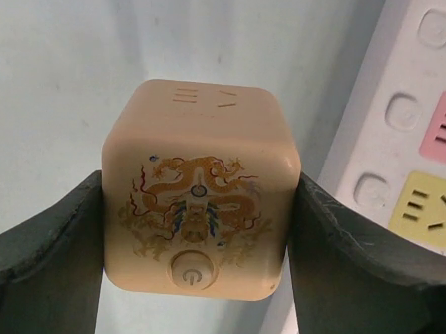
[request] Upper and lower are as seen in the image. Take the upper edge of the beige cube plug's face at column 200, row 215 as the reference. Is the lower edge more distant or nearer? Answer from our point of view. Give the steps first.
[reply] Normal (right, down, forward): [0.01, 0.36, -0.93]
Result: more distant
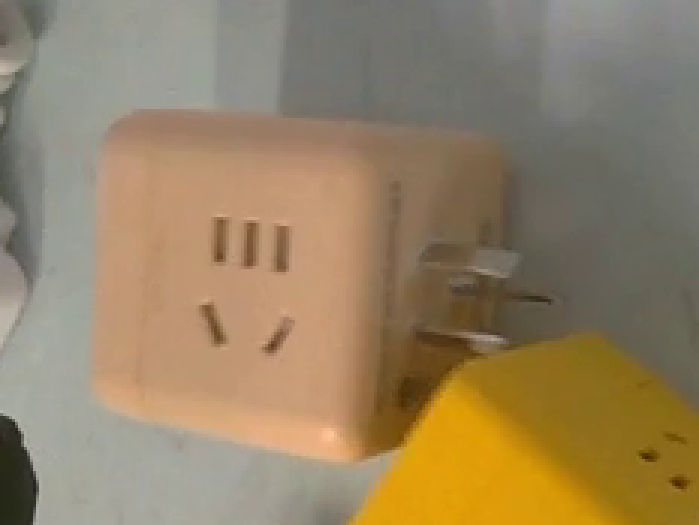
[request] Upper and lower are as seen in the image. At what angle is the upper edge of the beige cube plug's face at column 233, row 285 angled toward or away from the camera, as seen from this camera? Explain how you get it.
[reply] Normal (right, down, forward): [-0.52, 0.05, -0.85]
Result: toward the camera by 4 degrees
